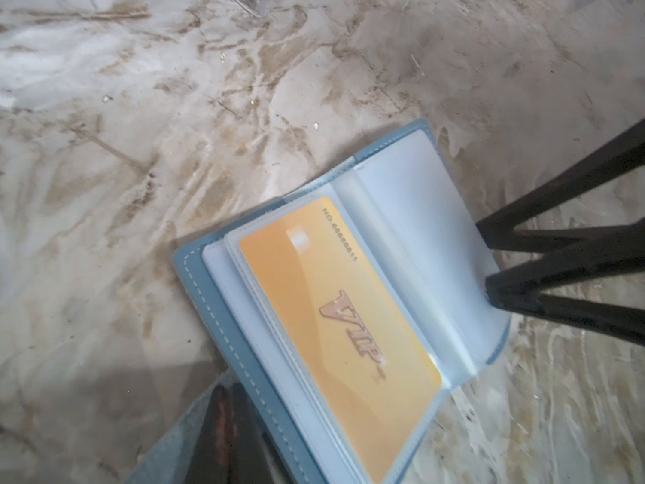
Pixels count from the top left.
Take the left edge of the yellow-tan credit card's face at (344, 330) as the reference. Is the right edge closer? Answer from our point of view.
No.
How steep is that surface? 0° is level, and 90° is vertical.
6°.
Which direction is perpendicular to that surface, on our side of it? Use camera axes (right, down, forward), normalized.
x=0.61, y=-0.36, z=-0.70
